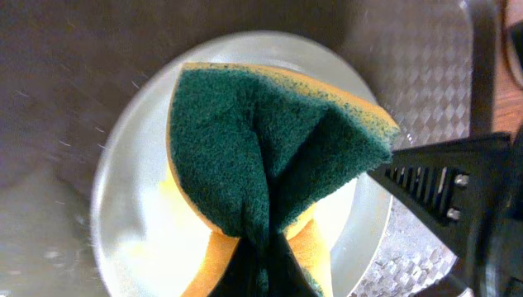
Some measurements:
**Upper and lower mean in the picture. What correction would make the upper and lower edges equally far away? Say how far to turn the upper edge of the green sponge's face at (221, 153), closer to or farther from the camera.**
Turn it closer to the camera by 1 degree

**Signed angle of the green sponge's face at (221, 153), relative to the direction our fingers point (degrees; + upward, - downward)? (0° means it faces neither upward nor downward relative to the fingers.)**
28

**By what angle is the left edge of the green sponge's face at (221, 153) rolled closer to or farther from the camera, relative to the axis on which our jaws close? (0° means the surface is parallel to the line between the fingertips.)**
Closer to the camera by 2 degrees

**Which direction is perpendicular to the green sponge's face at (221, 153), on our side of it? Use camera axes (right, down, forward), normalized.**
[0.02, -0.03, -1.00]

